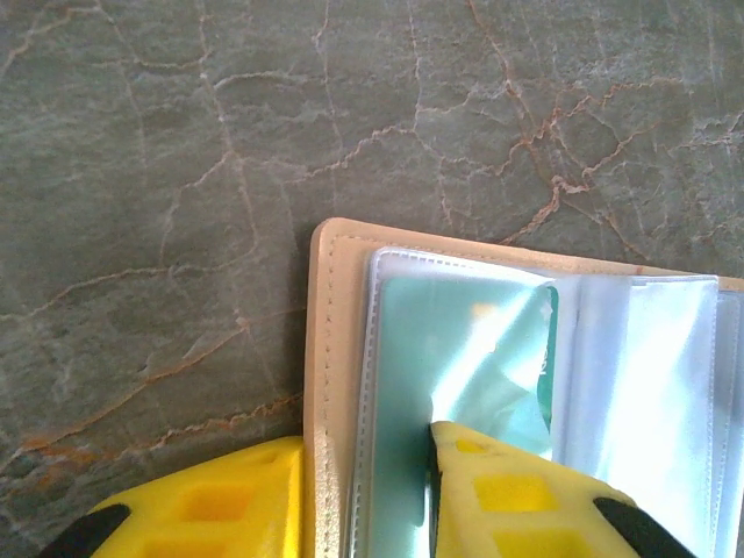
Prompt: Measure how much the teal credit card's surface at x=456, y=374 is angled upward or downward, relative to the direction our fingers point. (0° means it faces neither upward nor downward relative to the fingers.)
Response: 22 degrees up

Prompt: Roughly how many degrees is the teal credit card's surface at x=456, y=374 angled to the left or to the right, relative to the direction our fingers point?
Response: 32 degrees right

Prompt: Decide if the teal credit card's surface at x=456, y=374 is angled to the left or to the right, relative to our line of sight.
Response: Right

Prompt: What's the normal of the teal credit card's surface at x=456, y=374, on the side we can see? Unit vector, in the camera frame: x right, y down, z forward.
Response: [0.48, 0.05, -0.87]

